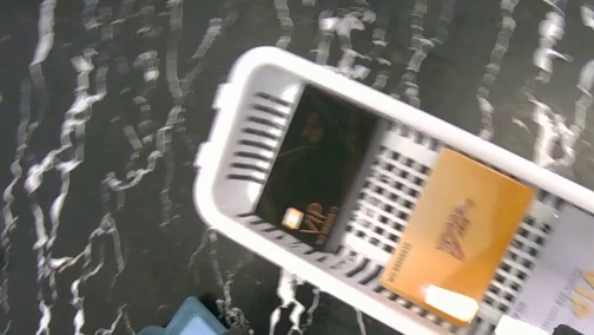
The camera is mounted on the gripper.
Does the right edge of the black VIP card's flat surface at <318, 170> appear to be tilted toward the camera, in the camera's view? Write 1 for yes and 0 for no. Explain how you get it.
Normal (right, down, forward): (-0.47, -0.05, -0.88)
Result: 1
